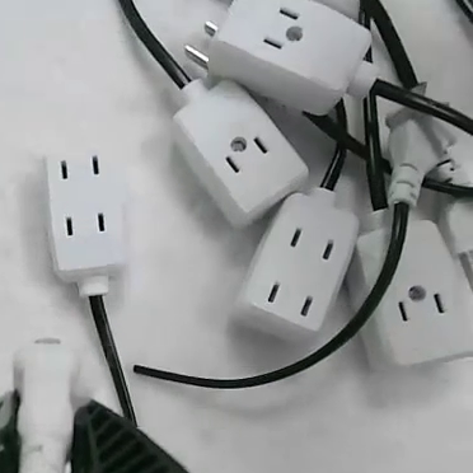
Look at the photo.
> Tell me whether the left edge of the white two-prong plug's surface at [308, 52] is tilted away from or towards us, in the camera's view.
towards
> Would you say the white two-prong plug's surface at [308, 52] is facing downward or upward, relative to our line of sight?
up
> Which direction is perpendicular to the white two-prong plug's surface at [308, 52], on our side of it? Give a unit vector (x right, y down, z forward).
x=0.20, y=-0.24, z=-0.95
